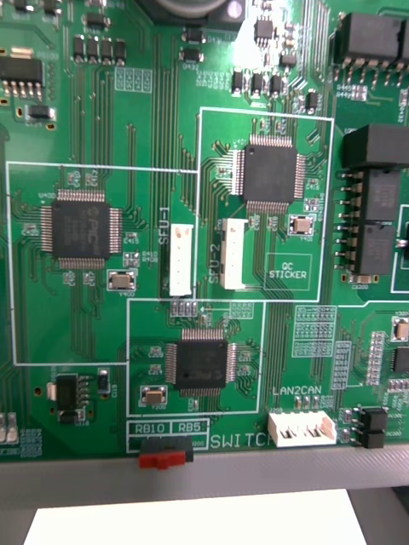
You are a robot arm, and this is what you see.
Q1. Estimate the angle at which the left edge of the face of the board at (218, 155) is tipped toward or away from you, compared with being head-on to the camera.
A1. 10 deg toward.

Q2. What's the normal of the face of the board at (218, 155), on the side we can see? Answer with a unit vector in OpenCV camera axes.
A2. (0.13, 0.14, -0.98)

